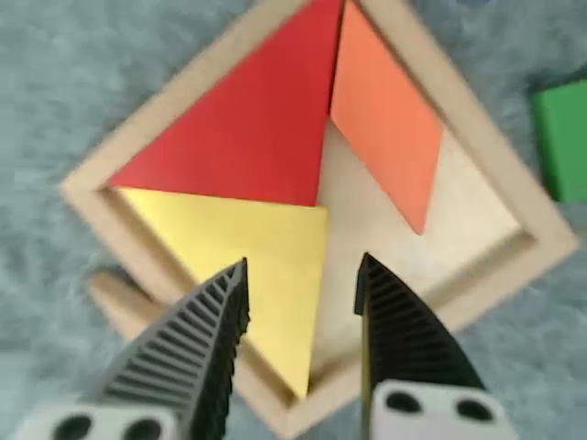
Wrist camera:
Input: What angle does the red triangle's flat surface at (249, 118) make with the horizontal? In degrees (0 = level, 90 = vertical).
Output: 4°
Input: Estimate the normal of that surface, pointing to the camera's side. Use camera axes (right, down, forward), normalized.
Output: (-0.02, 0.29, -0.96)
